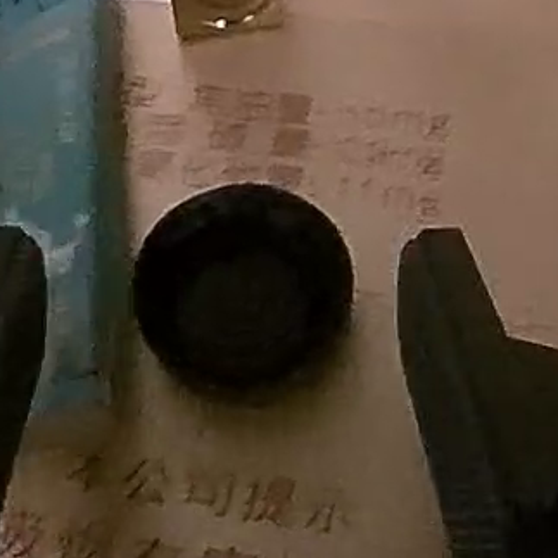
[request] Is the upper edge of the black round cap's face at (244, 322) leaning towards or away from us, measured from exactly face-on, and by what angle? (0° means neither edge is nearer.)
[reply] away from us by 4°
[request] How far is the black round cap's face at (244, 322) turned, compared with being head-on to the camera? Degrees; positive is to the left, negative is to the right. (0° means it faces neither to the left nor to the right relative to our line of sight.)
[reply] 9
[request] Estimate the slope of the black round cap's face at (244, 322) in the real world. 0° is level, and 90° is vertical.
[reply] 20°
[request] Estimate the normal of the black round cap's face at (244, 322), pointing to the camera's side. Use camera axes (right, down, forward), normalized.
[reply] (-0.12, -0.11, -0.99)
